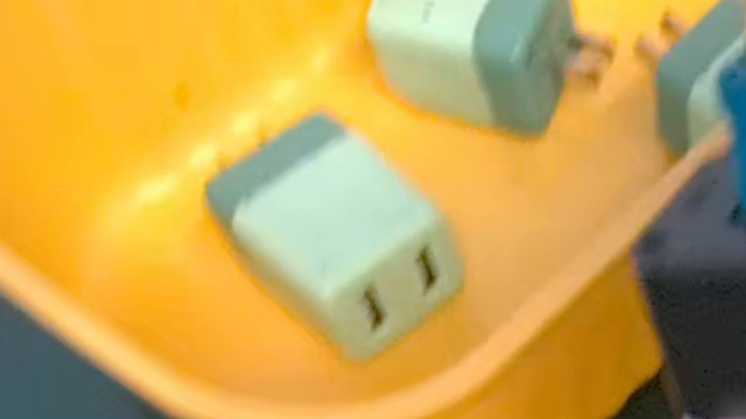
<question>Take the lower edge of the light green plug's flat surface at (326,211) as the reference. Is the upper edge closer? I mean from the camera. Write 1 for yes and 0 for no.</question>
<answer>0</answer>
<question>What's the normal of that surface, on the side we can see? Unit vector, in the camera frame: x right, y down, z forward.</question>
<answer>x=-0.23, y=-0.67, z=-0.71</answer>
